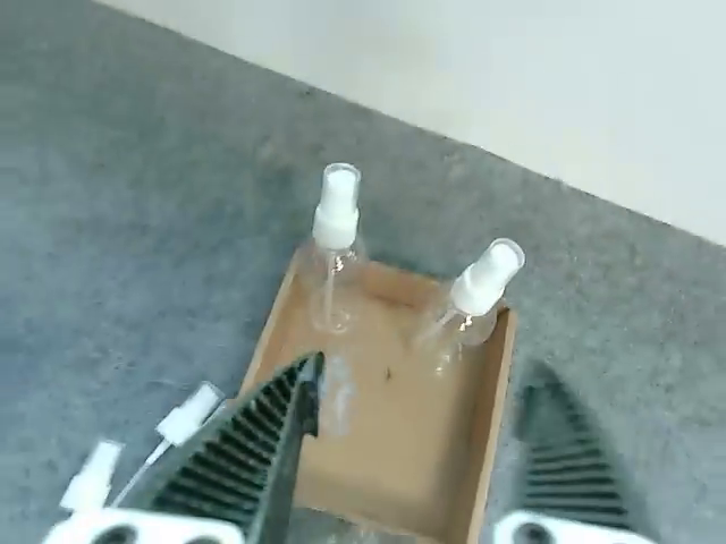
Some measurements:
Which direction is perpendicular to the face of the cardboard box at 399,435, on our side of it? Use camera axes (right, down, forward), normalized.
[0.04, -0.43, -0.90]

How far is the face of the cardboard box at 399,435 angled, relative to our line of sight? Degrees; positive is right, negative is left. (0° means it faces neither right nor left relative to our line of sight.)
6

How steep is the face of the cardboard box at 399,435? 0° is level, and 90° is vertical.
0 deg

